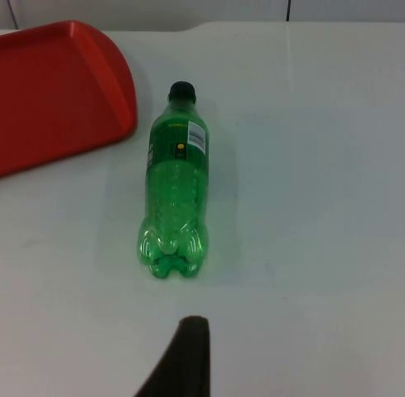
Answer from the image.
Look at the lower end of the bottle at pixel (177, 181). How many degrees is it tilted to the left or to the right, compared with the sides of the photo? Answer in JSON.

{"direction": "left", "degrees": 4}

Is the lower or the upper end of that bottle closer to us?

the lower end

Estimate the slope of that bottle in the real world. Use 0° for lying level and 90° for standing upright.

5 degrees

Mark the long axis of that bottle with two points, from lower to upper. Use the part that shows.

(170, 278) and (183, 81)

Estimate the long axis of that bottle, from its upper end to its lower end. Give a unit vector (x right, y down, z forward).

(-0.02, 0.81, -0.58)

